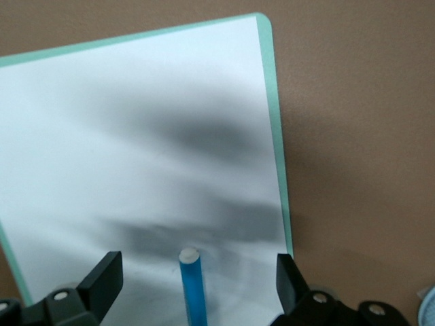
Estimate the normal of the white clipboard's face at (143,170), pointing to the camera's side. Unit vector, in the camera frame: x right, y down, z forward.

[-0.02, 0.24, -0.97]

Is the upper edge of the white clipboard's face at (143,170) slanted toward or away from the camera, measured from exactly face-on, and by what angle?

Toward the camera by 16 degrees

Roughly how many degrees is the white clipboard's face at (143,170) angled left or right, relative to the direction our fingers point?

Left by 2 degrees

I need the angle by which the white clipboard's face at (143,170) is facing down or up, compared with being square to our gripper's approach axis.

Down by 7 degrees

